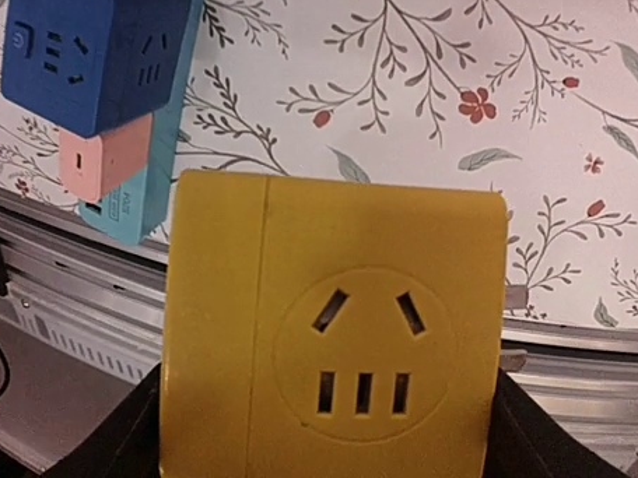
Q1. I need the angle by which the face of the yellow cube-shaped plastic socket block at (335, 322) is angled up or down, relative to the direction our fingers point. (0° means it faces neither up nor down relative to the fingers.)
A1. 37° up

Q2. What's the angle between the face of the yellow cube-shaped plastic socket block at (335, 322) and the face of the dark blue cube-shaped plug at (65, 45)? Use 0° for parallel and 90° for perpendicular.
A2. 32°

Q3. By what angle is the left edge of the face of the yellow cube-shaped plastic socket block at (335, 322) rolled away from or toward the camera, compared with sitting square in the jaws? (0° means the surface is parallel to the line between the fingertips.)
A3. 2° toward the camera

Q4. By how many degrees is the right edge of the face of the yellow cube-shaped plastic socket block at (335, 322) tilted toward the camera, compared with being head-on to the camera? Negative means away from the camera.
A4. -4

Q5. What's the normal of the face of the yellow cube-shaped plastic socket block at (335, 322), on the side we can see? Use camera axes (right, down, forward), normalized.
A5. (0.03, 0.00, -1.00)

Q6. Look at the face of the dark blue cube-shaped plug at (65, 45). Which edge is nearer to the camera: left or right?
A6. The right edge

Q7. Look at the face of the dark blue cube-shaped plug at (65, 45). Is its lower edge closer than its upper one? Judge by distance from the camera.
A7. No

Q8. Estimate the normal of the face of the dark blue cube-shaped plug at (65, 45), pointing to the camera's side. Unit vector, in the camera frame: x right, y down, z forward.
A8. (-0.22, 0.46, -0.86)

